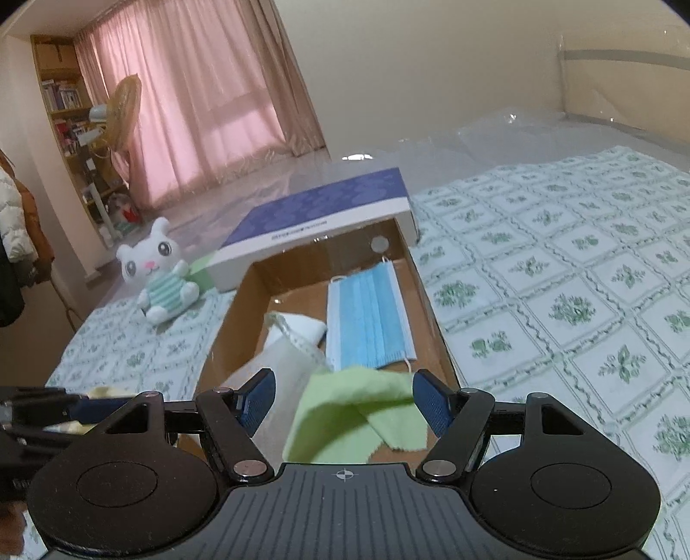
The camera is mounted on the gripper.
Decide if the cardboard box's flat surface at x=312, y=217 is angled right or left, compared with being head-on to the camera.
Left.
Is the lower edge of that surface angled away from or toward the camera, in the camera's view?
Toward.
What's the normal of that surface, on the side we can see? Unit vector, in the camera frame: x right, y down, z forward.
x=-0.30, y=-0.80, z=-0.51
